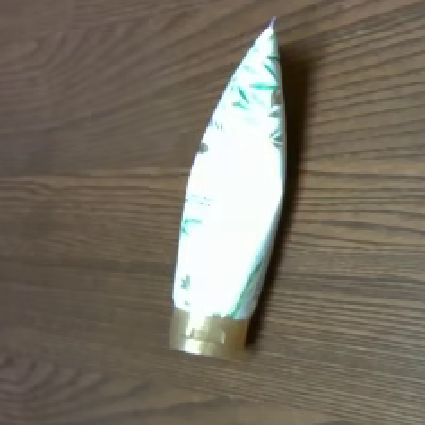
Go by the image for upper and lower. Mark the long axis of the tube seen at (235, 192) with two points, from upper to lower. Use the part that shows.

(266, 20) and (207, 355)

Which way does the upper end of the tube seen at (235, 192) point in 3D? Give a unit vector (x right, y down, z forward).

(0.18, -0.98, -0.01)

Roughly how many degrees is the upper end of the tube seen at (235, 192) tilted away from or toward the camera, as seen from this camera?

2° away from the camera

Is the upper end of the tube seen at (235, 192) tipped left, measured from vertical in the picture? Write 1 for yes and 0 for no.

0

